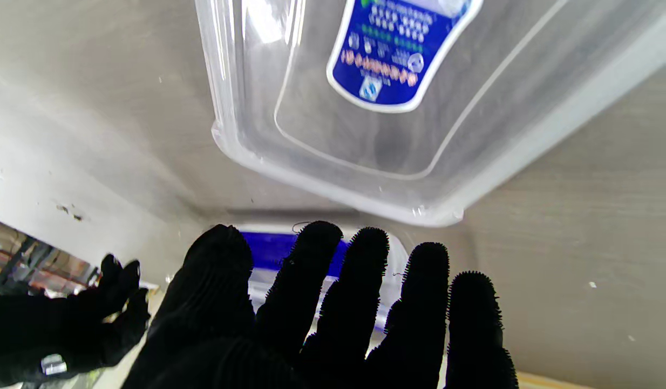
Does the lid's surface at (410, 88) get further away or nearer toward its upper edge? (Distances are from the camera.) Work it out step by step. Normal (right, down, forward): [-0.25, 0.81, -0.53]
Result: nearer
